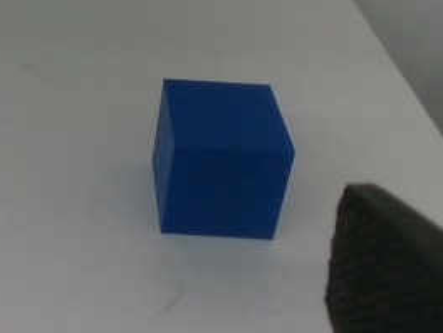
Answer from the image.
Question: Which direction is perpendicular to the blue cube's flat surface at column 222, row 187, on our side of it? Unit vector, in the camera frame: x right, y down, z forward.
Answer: [0.14, 0.68, -0.72]

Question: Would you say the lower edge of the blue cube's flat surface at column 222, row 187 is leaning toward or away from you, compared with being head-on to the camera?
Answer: Away from me

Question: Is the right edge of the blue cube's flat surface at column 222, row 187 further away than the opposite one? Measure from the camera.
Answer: Yes

